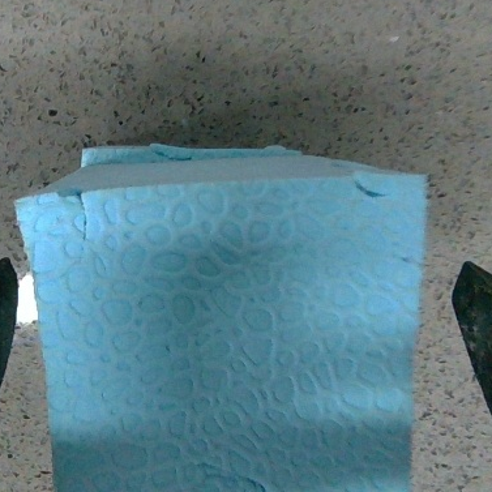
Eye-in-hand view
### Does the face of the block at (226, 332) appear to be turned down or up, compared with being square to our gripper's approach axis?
up

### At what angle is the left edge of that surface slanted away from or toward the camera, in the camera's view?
9 degrees toward

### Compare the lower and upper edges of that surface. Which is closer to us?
upper

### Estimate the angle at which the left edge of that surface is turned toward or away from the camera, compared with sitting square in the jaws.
3 degrees toward

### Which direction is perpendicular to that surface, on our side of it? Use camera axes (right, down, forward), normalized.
[0.18, 0.14, -0.97]

